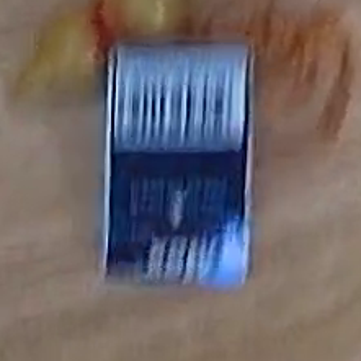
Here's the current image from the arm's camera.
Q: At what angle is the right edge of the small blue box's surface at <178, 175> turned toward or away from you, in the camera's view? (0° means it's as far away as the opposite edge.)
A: 0°
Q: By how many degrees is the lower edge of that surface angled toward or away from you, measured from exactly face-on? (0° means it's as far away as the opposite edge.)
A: 8° away from me
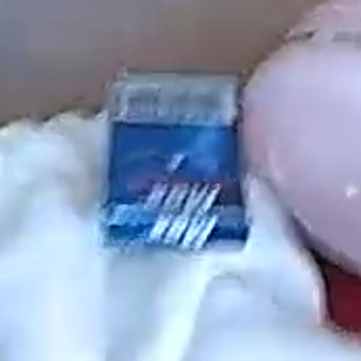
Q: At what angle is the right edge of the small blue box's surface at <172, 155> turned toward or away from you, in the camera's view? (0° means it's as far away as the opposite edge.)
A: 4° away from me
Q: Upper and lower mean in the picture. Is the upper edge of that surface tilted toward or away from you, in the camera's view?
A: away from me
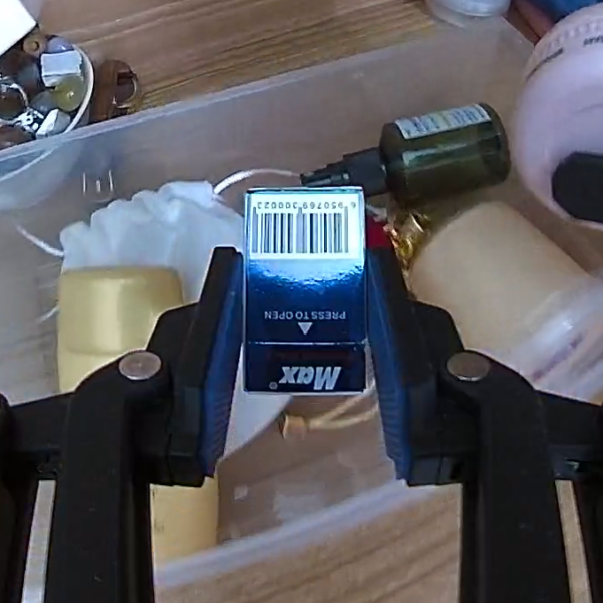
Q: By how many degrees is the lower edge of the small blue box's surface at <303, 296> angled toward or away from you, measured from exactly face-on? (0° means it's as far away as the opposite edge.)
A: 2° away from me
